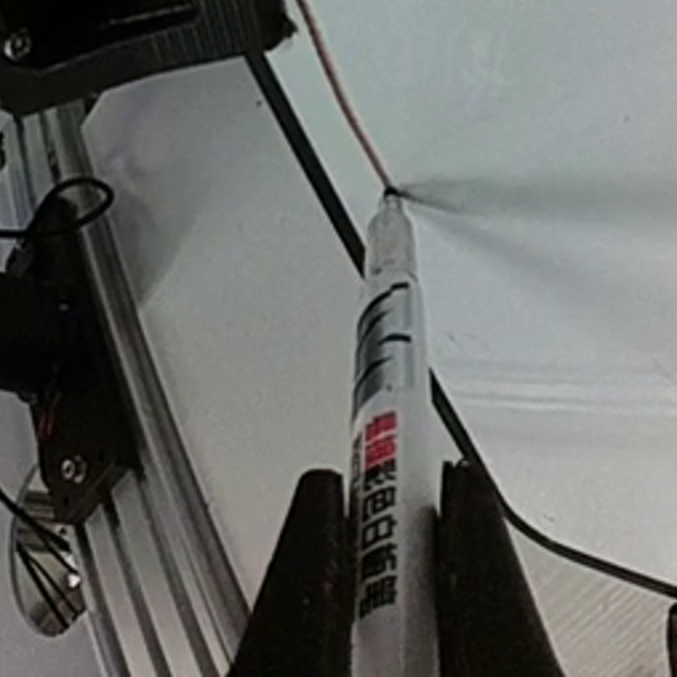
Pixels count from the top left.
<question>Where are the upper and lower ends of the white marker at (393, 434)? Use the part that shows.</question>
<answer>(392, 193) and (396, 676)</answer>
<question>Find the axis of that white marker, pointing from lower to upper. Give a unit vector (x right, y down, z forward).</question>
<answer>[0.05, -0.57, 0.82]</answer>
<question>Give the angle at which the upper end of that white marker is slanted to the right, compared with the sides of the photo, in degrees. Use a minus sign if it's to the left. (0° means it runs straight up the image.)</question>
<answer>0</answer>
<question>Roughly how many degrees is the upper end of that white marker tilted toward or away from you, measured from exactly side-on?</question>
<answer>away by 54°</answer>
